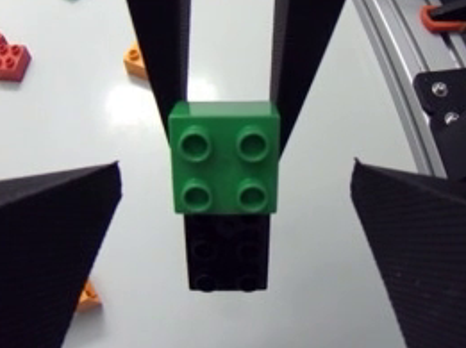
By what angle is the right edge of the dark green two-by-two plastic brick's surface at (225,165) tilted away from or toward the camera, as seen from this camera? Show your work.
Normal (right, down, forward): x=0.00, y=0.33, z=-0.94
Result: toward the camera by 1 degree
